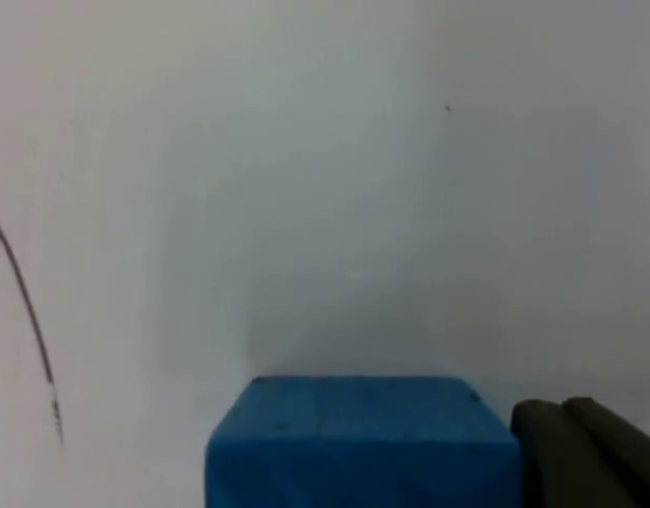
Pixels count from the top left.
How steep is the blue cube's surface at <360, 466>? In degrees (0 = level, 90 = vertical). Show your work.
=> Normal (right, down, forward): x=-0.06, y=-0.11, z=-0.99
Up: x=-0.06, y=0.01, z=-1.00
Result: 7°
